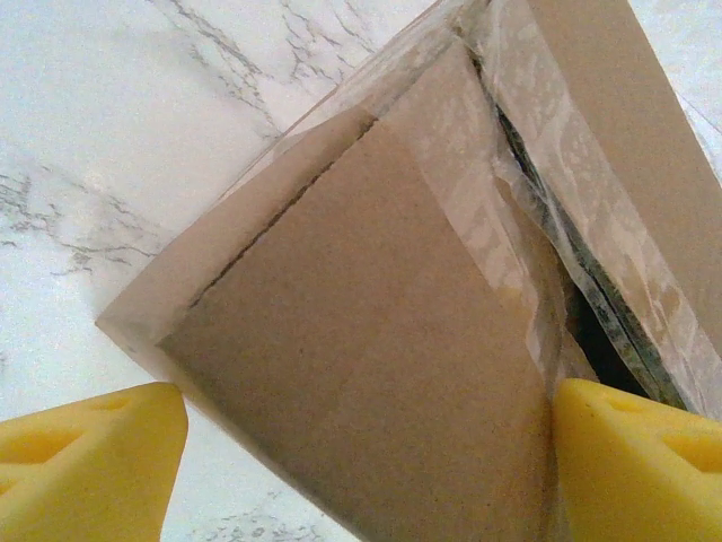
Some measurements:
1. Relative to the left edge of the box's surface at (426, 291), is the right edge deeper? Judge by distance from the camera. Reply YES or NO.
YES
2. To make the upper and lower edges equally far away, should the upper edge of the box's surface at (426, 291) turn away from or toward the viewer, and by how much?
0 degrees
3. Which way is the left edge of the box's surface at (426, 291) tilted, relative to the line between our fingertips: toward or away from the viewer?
Toward
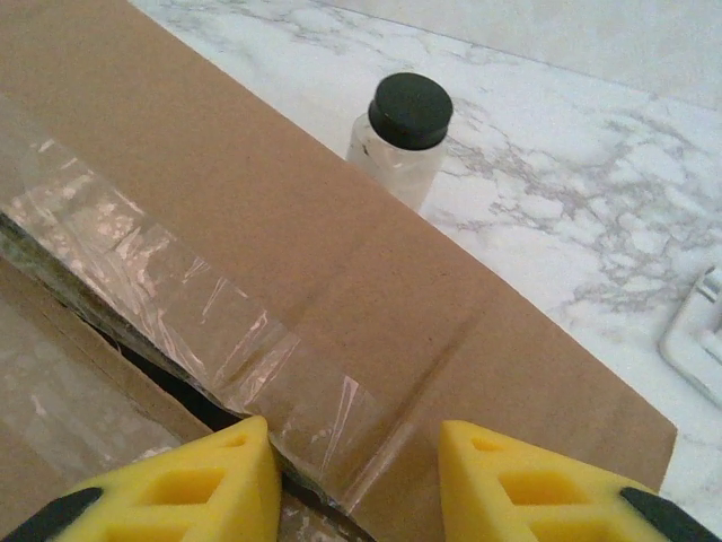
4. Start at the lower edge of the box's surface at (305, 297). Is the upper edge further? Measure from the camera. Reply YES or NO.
YES
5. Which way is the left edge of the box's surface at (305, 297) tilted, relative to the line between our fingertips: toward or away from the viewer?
Toward
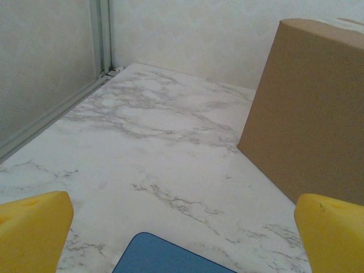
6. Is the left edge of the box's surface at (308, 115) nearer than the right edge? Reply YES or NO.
NO
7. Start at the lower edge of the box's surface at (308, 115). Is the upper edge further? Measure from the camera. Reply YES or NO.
NO
